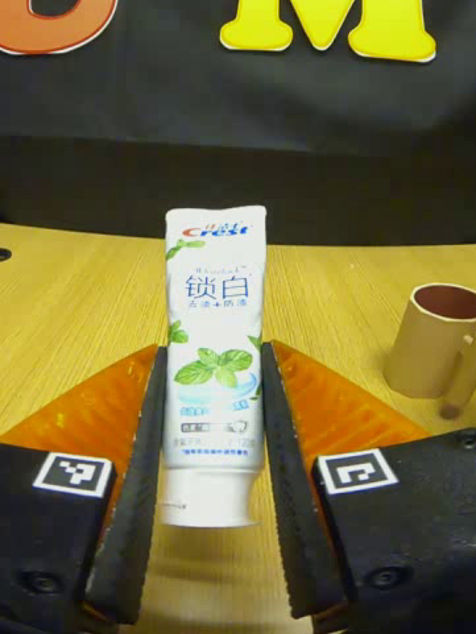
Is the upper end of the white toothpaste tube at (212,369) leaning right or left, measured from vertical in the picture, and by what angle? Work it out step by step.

Ends: upper (216,205); lower (208,527)
Result: right by 1°

